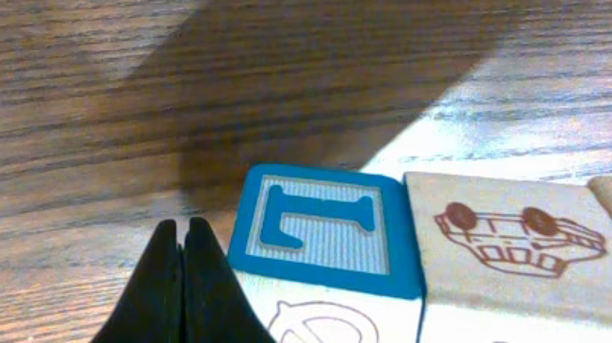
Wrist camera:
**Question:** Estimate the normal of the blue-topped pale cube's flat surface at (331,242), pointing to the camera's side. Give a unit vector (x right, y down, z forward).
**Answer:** x=0.11, y=-0.76, z=-0.64

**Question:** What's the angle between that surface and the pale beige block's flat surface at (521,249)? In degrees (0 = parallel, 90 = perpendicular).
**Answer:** 3°

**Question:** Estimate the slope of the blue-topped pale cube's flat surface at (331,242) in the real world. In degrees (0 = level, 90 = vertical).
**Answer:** 84°

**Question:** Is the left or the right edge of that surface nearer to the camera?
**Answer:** left

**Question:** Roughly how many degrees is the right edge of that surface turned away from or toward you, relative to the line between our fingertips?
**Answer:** toward by 2°

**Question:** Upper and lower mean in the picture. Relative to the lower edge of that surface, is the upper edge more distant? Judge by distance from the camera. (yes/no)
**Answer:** yes

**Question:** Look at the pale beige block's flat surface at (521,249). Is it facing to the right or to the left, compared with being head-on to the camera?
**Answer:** right

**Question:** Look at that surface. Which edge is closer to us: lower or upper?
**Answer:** lower

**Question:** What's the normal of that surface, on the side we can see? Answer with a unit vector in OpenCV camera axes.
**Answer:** x=0.14, y=-0.78, z=-0.61

